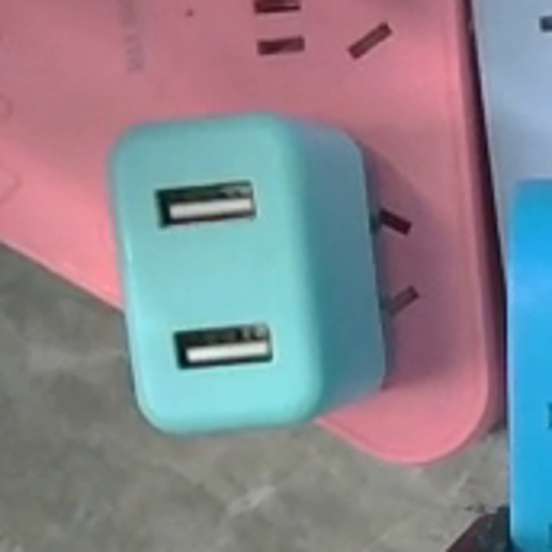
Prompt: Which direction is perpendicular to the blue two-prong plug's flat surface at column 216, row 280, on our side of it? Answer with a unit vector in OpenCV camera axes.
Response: x=-0.30, y=0.02, z=-0.95

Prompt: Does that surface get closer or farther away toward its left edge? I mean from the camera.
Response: Farther away

